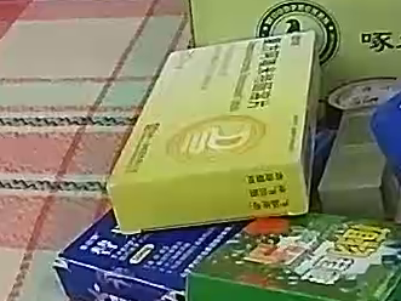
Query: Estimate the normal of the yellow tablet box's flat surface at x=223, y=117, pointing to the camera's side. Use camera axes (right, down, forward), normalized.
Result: x=-0.23, y=-0.84, z=-0.50
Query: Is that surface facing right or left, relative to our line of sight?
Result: Left.
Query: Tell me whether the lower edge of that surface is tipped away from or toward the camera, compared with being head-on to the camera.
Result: Toward the camera.
